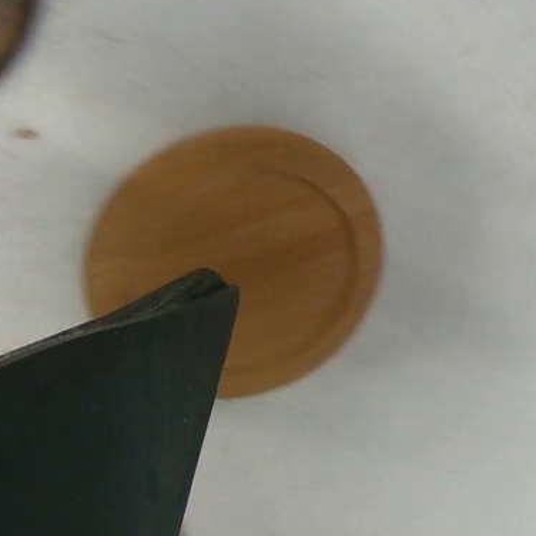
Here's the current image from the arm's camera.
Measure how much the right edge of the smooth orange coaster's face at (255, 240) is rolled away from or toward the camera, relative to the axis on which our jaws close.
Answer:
away by 25°
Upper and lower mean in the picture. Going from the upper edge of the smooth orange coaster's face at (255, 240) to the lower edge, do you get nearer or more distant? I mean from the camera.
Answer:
more distant
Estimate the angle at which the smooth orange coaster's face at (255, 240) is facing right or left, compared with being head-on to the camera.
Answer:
right by 12°
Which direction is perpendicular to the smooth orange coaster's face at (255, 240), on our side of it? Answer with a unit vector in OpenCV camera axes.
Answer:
x=0.22, y=0.44, z=-0.87
